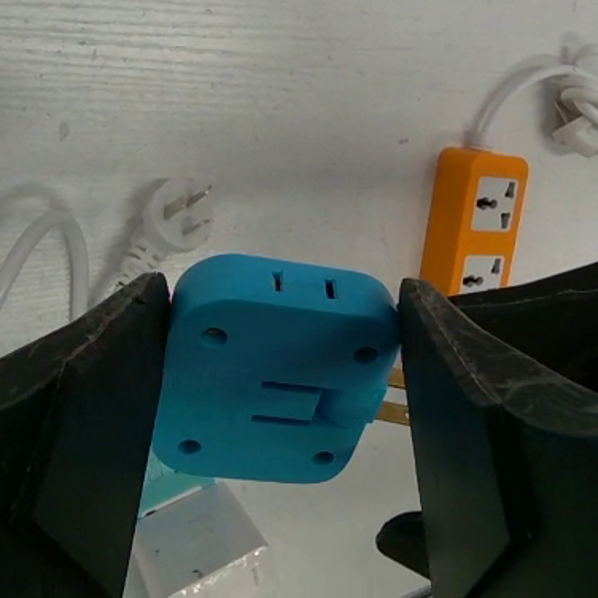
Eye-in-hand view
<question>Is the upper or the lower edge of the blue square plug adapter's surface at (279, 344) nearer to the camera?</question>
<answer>The upper edge</answer>
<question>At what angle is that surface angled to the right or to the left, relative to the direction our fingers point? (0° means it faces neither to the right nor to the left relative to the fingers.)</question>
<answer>To the right by 4 degrees</answer>
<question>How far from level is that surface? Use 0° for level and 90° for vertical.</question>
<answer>32 degrees</answer>
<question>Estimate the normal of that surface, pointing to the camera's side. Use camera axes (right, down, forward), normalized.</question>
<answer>x=0.05, y=0.65, z=-0.76</answer>
